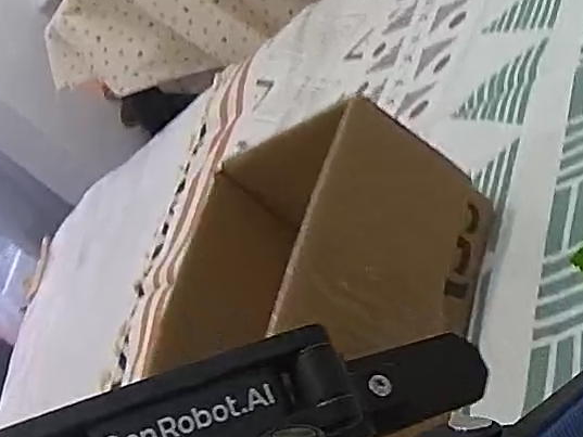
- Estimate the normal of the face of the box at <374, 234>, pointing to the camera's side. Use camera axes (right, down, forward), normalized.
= [0.45, -0.23, -0.87]
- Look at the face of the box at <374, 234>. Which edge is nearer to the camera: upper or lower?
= Lower
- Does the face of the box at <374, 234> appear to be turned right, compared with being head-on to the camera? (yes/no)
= Yes
